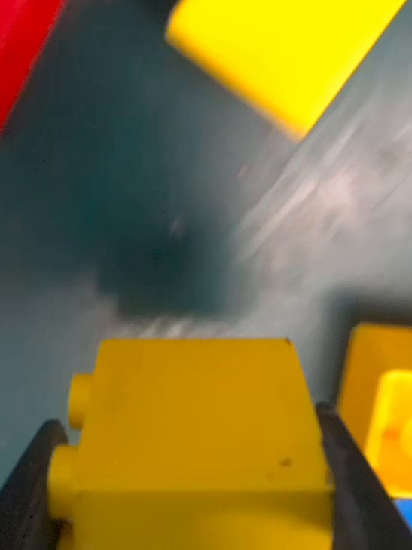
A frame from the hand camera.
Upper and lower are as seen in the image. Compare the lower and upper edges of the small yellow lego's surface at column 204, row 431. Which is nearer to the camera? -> lower
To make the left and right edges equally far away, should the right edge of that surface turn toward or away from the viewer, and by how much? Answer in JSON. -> {"turn": "toward", "degrees": 3}
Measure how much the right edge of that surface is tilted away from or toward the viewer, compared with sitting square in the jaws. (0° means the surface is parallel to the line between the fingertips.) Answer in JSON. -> {"direction": "away", "degrees": 1}
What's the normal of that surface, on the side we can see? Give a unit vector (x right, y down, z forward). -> (0.04, -0.86, -0.51)
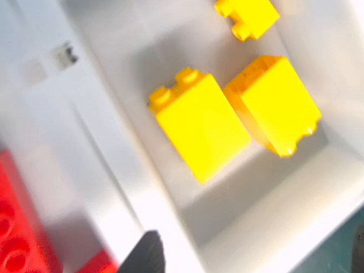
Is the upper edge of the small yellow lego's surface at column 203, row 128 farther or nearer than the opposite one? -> nearer
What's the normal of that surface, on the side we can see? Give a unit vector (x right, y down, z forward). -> (0.19, 0.25, -0.95)
